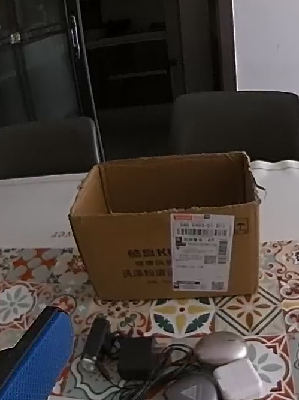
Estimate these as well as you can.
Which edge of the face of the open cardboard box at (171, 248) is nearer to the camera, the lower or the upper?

the upper edge

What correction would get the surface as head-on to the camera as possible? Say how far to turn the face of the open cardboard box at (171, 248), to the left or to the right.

turn it 6 degrees to the right

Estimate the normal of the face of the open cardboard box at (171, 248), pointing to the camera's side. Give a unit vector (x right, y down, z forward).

[-0.14, 0.53, -0.83]

